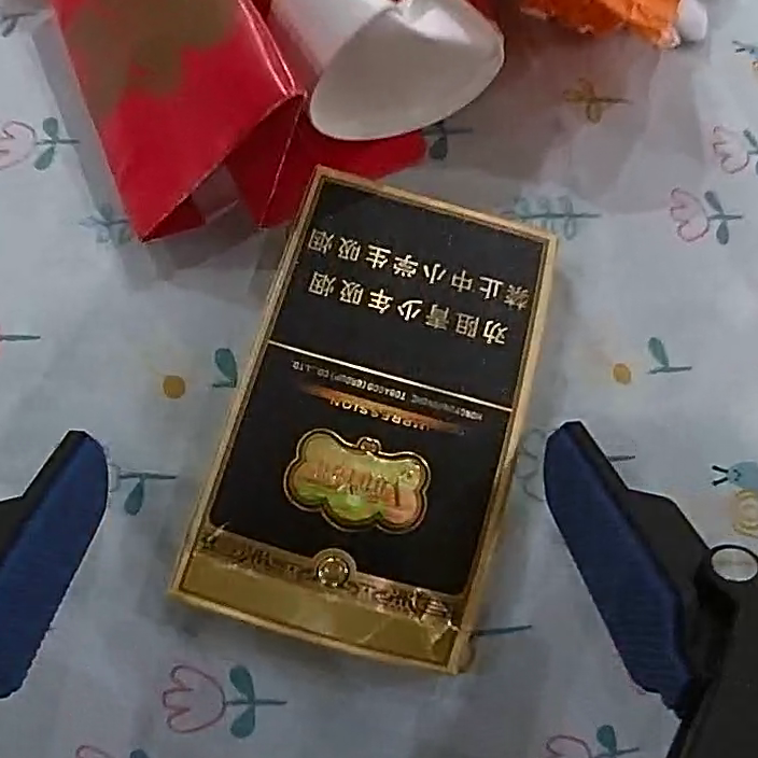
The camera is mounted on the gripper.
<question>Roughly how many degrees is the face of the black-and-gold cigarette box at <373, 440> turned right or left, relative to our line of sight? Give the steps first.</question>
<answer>Normal (right, down, forward): (0.10, -0.20, -0.97)
Result: 5° right</answer>
